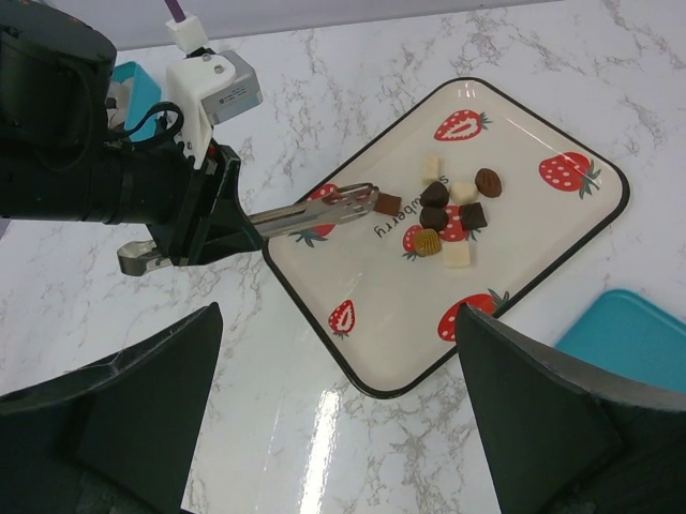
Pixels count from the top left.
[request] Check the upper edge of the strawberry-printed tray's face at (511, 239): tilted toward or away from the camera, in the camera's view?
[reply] Away
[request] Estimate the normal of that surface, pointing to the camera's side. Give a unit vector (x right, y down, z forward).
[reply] [-0.29, -0.38, -0.88]
